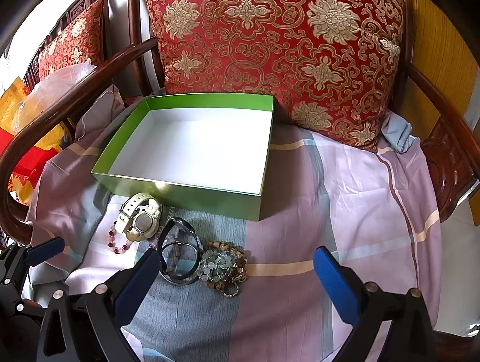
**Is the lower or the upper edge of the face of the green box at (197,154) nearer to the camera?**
the lower edge

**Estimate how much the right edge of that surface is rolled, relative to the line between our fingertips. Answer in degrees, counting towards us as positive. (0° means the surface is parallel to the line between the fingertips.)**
5

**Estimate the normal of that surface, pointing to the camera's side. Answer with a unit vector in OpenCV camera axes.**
x=-0.07, y=-0.55, z=-0.83

